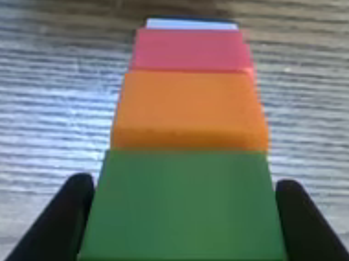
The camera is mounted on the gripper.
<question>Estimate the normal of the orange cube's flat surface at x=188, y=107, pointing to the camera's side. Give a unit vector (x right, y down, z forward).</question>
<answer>(0.01, -0.87, -0.49)</answer>
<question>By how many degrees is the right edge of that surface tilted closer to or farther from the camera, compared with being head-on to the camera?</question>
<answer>farther from the camera by 3 degrees</answer>
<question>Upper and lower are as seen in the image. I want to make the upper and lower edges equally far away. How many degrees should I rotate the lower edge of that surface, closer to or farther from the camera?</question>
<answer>turn it farther from the camera by 63 degrees</answer>
